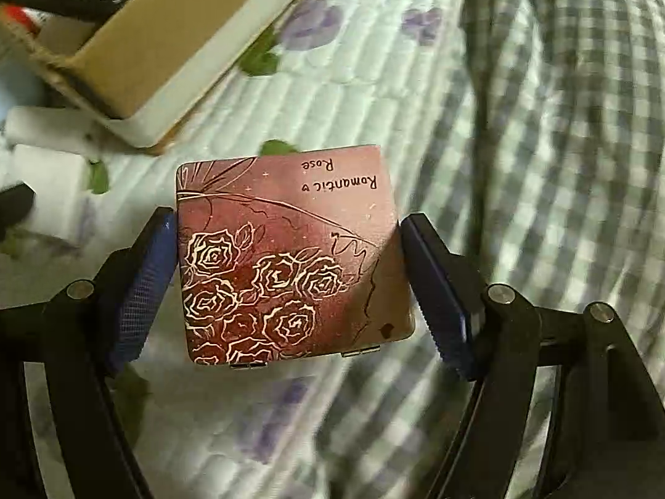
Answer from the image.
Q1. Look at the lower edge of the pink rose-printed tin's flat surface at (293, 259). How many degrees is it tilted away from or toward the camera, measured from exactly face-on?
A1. 6° toward.

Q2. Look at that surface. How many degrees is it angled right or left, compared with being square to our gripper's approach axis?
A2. 1° left.

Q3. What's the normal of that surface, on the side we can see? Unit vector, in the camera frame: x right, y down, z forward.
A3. (0.10, -0.14, -0.99)

